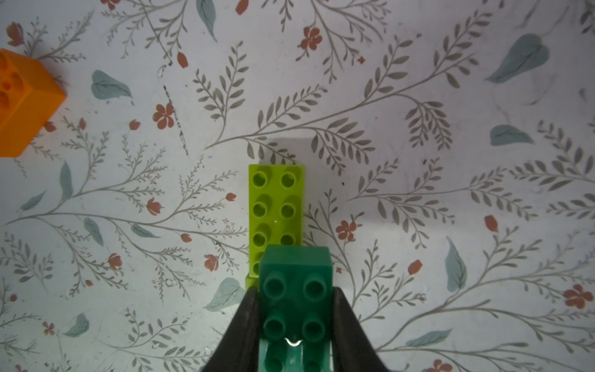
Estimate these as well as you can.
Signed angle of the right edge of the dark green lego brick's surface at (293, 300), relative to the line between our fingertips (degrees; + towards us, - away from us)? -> 0
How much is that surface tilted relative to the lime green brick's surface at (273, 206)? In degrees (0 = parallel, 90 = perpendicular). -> 3 degrees
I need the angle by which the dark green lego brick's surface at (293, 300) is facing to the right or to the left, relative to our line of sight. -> 1 degree left
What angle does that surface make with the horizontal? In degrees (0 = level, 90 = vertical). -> 7 degrees
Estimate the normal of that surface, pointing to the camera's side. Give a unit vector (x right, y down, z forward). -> [0.00, 0.03, -1.00]
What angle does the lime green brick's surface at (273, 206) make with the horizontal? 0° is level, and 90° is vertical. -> 4 degrees
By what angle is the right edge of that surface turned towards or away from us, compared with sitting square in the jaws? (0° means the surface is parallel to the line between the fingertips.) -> 3 degrees towards
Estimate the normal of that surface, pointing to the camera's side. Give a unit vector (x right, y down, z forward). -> [-0.05, 0.07, -1.00]
